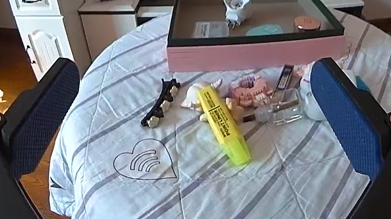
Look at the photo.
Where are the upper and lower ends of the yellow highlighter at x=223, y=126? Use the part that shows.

x=203, y=86 and x=244, y=165

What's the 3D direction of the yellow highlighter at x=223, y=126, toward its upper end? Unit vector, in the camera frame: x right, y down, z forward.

x=-0.37, y=-0.84, z=0.39

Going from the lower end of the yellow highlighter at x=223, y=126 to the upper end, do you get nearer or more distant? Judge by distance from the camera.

more distant

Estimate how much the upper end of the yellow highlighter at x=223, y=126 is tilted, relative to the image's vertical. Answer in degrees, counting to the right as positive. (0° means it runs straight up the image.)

-27

